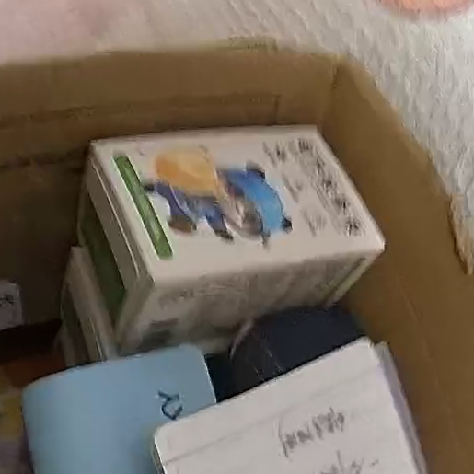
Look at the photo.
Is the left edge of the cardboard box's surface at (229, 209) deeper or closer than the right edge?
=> Closer
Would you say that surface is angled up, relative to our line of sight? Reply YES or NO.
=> YES
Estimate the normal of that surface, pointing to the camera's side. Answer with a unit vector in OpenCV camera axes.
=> x=0.35, y=-0.55, z=-0.75
